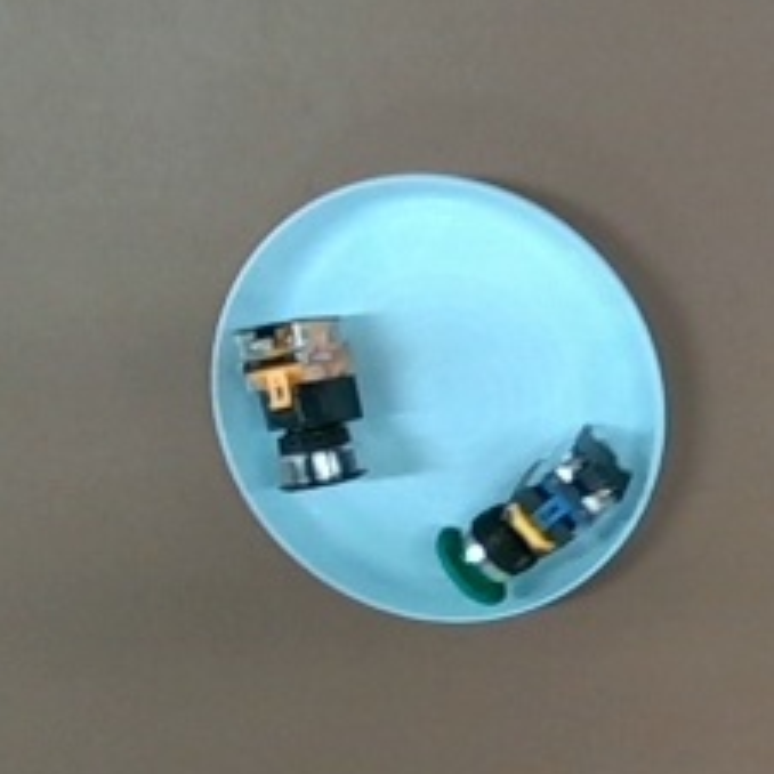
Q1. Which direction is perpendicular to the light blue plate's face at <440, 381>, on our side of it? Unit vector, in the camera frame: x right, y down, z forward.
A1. [-0.34, 0.24, -0.91]

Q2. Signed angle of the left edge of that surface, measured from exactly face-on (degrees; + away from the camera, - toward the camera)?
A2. 18

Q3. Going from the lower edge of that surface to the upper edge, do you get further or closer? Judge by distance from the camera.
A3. Closer.

